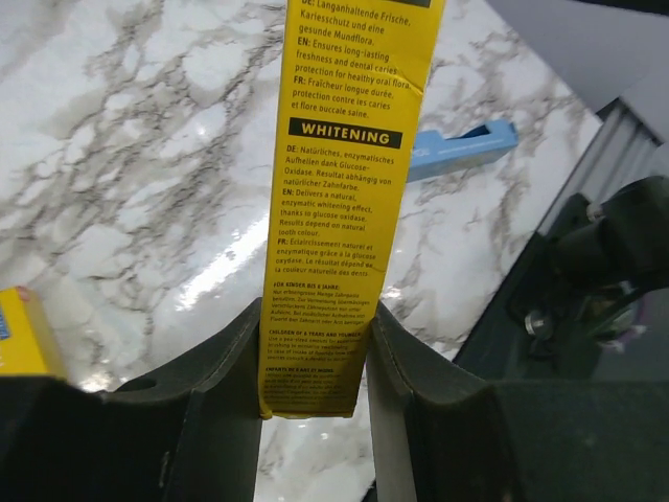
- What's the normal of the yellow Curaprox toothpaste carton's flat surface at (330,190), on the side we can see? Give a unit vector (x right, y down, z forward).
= [0.14, 0.40, -0.91]
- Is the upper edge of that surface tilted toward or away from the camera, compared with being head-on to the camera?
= Toward the camera.
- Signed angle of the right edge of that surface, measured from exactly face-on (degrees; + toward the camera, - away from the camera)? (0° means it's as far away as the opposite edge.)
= -8
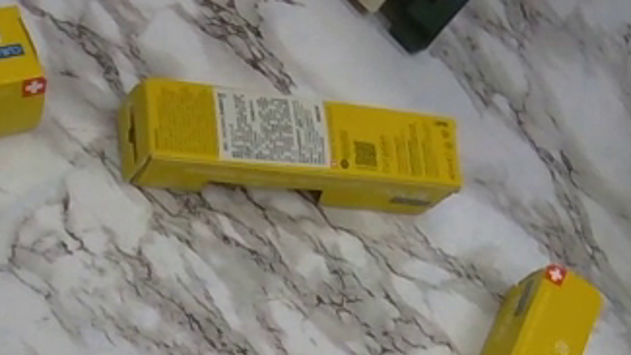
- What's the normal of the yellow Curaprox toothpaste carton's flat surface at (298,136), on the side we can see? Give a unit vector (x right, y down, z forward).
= [0.44, -0.43, -0.79]
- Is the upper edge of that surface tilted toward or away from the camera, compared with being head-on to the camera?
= Away from the camera.
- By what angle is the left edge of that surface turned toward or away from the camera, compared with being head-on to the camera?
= 28 degrees toward the camera.
